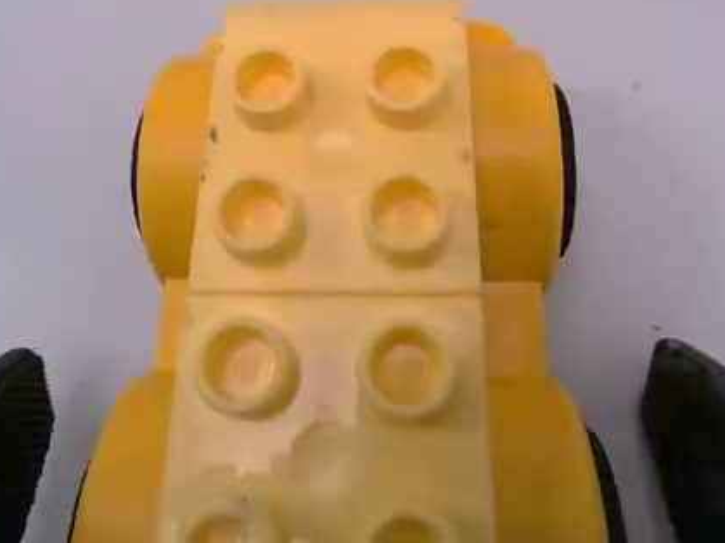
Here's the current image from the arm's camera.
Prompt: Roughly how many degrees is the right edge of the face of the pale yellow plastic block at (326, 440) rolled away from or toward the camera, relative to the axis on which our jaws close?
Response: 4 degrees toward the camera

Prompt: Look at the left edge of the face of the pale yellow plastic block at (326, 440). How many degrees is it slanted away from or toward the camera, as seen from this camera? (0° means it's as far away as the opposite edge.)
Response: 6 degrees away from the camera

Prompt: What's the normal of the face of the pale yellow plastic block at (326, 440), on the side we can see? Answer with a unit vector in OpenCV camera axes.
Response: x=-0.05, y=-0.25, z=-0.97

